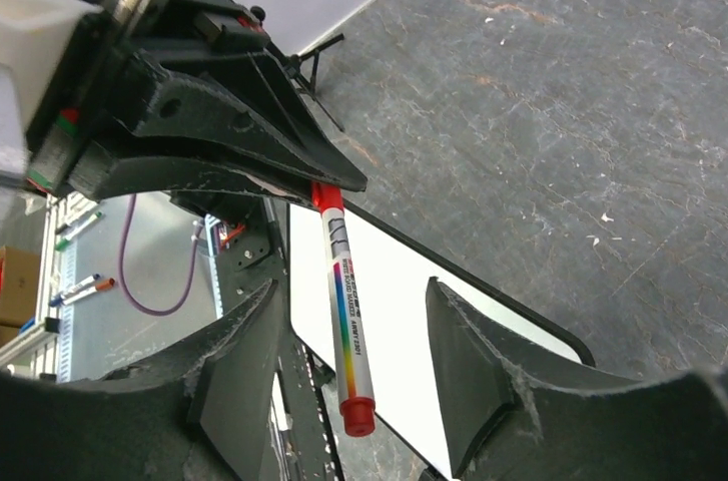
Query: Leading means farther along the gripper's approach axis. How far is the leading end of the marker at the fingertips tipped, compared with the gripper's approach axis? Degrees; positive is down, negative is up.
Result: 11
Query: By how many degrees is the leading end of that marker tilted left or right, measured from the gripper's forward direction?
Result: left by 7 deg
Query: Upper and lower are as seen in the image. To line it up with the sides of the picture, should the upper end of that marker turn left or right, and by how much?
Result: turn it right by 7 deg
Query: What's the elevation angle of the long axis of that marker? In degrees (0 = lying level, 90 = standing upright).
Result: 20 deg
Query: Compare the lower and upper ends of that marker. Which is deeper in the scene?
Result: the upper end
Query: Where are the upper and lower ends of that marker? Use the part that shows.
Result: <329, 182> and <362, 436>
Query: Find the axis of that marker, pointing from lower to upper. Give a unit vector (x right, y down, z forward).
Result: x=-0.13, y=-0.64, z=0.76
